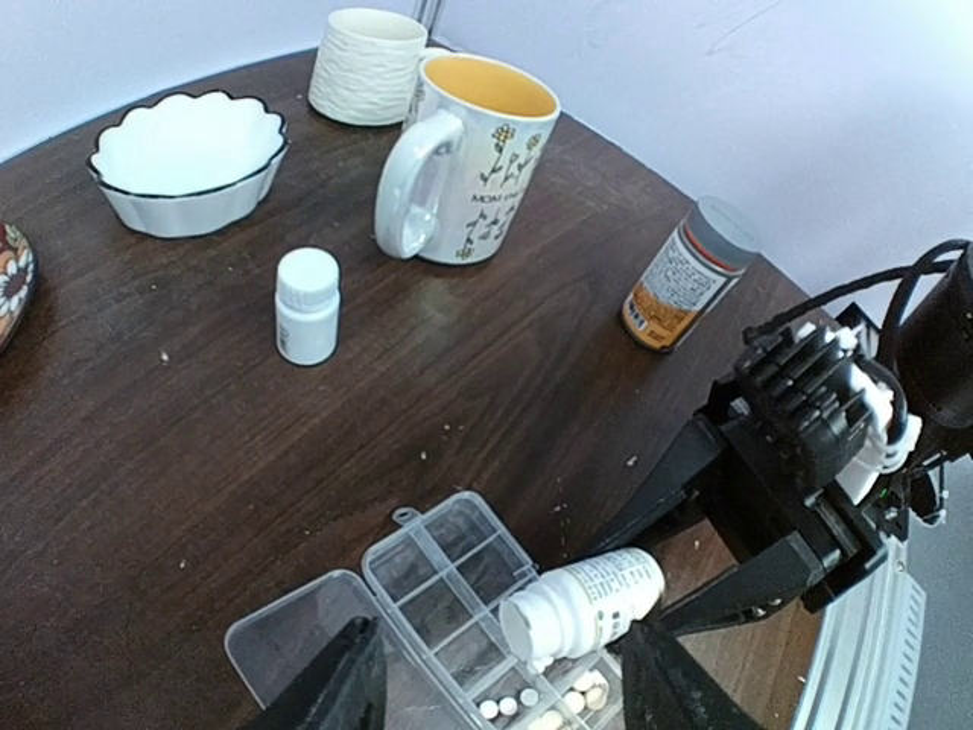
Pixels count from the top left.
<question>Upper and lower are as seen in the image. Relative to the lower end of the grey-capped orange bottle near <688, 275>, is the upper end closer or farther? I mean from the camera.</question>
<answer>closer</answer>
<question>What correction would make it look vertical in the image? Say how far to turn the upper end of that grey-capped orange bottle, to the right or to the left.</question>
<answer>turn it 38° left</answer>
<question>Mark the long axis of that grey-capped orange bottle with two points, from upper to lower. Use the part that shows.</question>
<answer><737, 210> and <638, 340></answer>
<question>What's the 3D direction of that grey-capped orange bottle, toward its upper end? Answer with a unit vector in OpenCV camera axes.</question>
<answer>x=0.30, y=-0.59, z=-0.75</answer>
